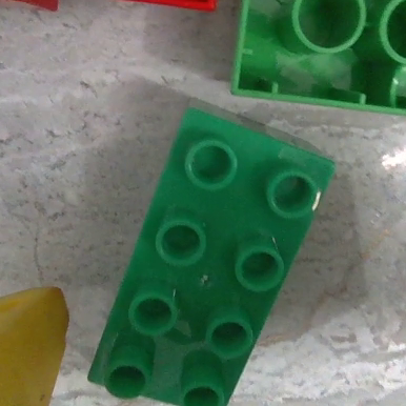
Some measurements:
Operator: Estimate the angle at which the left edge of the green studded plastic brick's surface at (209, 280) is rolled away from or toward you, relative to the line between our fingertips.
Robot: 4 degrees toward
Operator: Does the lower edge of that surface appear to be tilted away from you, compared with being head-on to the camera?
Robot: Yes
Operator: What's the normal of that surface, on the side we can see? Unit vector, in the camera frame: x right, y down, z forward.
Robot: (-0.01, 0.34, -0.94)
